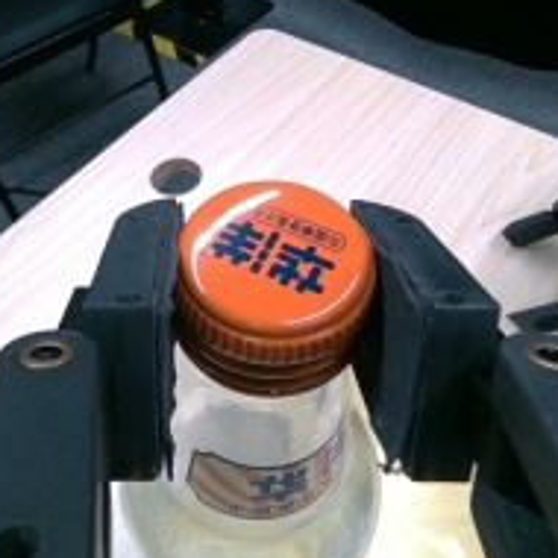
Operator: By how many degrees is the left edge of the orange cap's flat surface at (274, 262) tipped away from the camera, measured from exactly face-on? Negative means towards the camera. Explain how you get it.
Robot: Normal (right, down, forward): x=0.07, y=-0.62, z=-0.78
Result: -5
